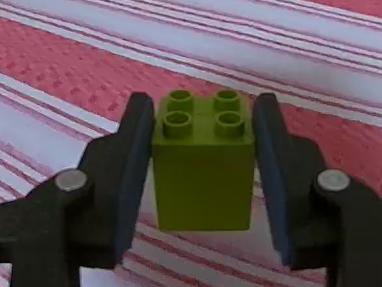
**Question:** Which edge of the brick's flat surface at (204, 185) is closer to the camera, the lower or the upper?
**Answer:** The upper edge.

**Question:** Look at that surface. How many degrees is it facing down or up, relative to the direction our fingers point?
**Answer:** 8 degrees down.

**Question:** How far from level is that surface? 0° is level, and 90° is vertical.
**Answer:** 81 degrees.

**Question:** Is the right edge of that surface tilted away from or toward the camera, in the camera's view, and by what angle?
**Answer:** 2 degrees toward the camera.

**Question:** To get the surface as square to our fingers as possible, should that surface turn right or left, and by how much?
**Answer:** Turn it 2 degrees right.

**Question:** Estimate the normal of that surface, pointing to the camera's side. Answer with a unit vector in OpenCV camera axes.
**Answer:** x=-0.05, y=0.68, z=-0.73

